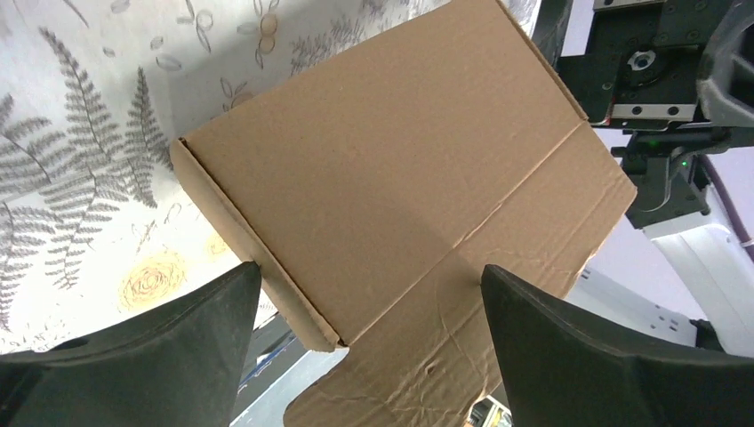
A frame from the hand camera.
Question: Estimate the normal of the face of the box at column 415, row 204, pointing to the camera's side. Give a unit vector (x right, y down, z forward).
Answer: (0.35, -0.26, -0.90)

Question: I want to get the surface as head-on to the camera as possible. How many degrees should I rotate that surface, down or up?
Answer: Turn it down by 18°

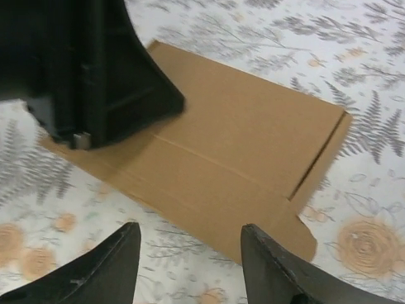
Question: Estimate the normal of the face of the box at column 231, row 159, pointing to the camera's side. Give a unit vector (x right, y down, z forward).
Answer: (-0.13, -0.57, -0.81)

